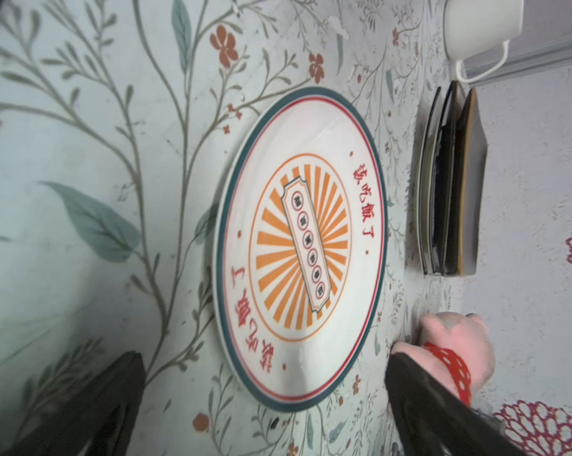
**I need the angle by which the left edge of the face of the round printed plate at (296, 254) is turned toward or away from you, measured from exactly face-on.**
Toward by 53 deg

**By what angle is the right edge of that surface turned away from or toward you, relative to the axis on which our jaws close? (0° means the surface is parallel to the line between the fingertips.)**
Away by 45 deg

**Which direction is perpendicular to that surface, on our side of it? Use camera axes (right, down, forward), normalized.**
[0.77, 0.05, -0.63]

